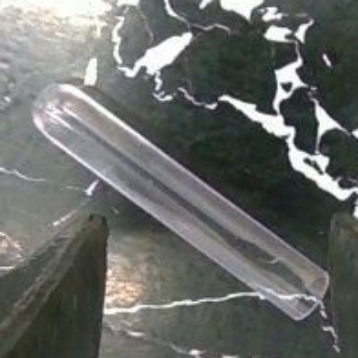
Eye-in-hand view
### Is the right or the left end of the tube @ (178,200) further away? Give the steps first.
Ends: right (318,303); left (39,96)
Axis, left to right (right, down, forward): [0.79, 0.59, 0.14]
Result: The right end.

